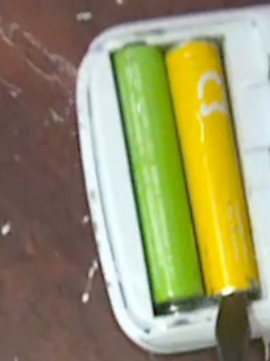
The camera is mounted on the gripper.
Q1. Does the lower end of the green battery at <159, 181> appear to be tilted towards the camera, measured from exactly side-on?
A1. Yep

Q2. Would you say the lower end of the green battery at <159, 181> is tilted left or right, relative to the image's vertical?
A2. Right

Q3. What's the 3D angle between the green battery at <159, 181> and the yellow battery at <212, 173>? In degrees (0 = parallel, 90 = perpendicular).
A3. 2 degrees

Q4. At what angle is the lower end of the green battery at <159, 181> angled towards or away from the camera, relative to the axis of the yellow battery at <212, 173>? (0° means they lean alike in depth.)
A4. Towards the camera by 1 degree

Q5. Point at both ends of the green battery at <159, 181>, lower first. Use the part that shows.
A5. <180, 306> and <135, 44>

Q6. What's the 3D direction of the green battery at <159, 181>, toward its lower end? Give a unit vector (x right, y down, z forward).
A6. [0.17, 0.93, -0.32]

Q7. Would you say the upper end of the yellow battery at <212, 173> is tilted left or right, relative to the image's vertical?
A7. Left

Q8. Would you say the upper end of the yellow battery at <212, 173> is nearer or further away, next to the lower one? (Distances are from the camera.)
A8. Further away

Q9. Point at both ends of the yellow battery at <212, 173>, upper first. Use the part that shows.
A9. <187, 42> and <235, 292>

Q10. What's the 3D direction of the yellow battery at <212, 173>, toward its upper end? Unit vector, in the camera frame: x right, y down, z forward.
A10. [-0.20, -0.93, 0.31]

